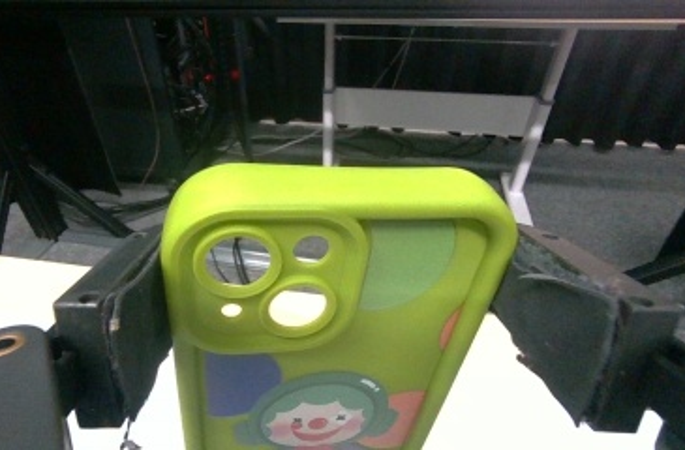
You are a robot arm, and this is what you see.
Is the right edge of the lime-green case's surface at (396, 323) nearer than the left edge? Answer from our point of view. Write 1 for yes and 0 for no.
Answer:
0
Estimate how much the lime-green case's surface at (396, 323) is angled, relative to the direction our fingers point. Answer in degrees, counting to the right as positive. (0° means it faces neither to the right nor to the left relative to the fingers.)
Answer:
7
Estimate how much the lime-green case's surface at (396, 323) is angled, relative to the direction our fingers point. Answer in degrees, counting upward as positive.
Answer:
-12
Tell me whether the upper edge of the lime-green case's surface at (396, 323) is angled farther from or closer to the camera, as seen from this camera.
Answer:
closer
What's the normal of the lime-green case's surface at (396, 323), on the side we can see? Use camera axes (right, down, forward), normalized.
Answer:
x=0.21, y=0.50, z=-0.84
